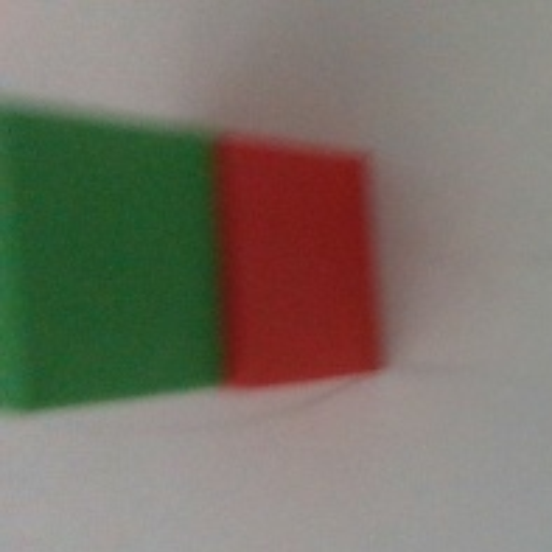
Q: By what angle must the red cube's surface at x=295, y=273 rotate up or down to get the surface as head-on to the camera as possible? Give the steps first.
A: Normal (right, down, forward): [0.82, 0.00, -0.57]
Result: 0 degrees.
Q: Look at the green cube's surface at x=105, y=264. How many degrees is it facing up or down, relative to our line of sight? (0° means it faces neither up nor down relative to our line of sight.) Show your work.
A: Normal (right, down, forward): [0.79, 0.00, -0.61]
Result: 1 degree up.
